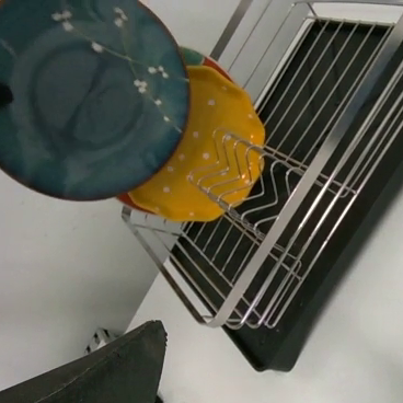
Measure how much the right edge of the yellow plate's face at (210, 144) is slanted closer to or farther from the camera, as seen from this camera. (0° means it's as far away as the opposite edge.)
6 deg farther from the camera
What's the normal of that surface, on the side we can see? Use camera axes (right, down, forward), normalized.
x=0.09, y=0.18, z=-0.98
